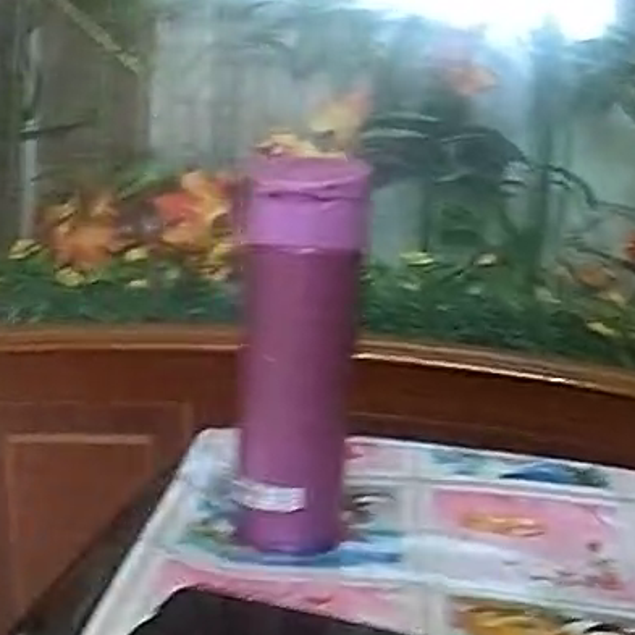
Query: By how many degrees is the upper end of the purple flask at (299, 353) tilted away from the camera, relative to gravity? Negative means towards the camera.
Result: 0
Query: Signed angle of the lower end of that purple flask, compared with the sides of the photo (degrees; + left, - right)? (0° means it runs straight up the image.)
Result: 3
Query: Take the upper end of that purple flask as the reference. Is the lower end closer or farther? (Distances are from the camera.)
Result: Farther
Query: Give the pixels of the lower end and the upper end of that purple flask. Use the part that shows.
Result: (289, 554) and (309, 155)
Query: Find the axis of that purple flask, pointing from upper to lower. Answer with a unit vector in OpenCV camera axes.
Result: (-0.06, 0.99, 0.13)
